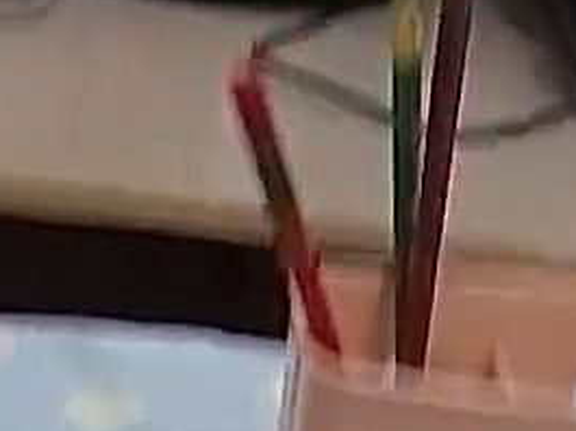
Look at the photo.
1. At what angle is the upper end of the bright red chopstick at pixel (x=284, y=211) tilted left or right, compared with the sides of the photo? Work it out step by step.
Ends: upper (x=239, y=63); lower (x=329, y=359)
Result: 17 degrees left
